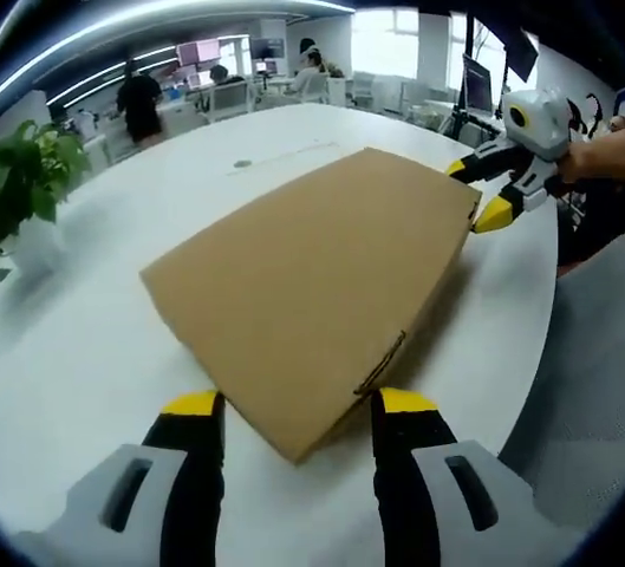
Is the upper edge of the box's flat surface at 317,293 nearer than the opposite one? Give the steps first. Normal (right, down, forward): (0.01, -0.63, -0.77)
Result: No.
